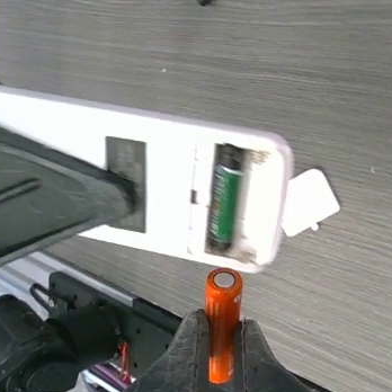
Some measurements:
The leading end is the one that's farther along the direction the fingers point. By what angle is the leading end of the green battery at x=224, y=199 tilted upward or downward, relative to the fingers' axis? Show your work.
Ends: upper x=231, y=145; lower x=218, y=251
Axis, lower to upper (right, down, forward): x=0.10, y=-0.94, z=-0.33
Fingers: x=0.06, y=-0.67, z=0.74
Result: 67 degrees up
